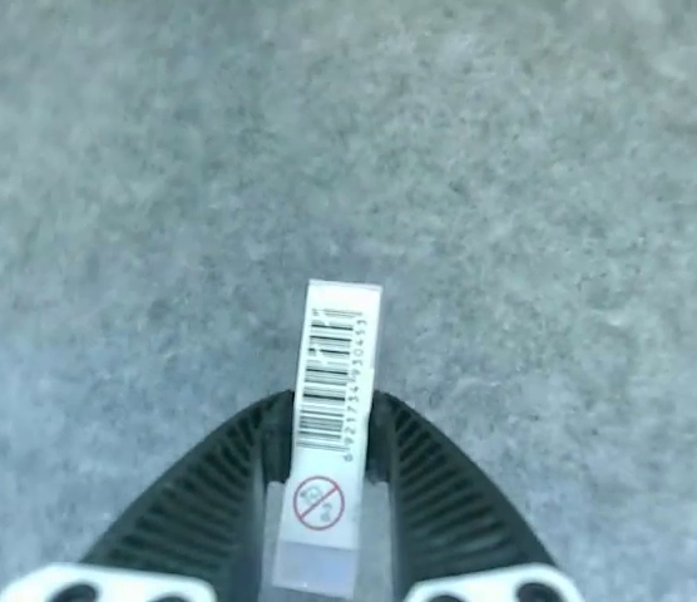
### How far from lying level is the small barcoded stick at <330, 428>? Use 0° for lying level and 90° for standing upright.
2 deg.

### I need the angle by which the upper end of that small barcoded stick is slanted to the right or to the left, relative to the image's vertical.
To the right by 5 deg.

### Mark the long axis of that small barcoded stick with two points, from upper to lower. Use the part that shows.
<344, 282> and <315, 595>

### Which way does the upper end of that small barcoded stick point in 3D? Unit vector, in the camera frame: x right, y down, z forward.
[0.09, -0.99, 0.10]

